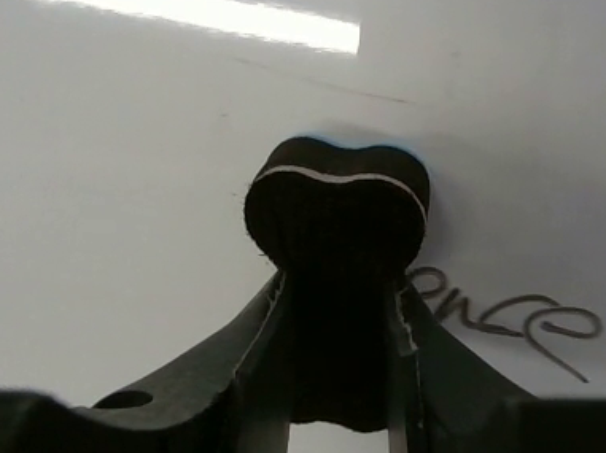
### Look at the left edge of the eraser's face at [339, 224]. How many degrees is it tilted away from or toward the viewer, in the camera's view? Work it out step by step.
Normal (right, down, forward): (-0.15, 0.37, -0.92)
Result: Away by 6 degrees.

